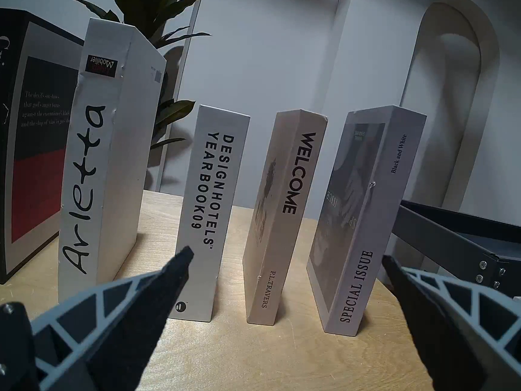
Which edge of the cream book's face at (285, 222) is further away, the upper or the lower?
the lower edge
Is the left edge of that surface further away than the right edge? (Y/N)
N
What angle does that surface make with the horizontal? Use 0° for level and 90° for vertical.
90°
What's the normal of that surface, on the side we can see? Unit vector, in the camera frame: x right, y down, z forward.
[0.07, 0.25, -0.96]
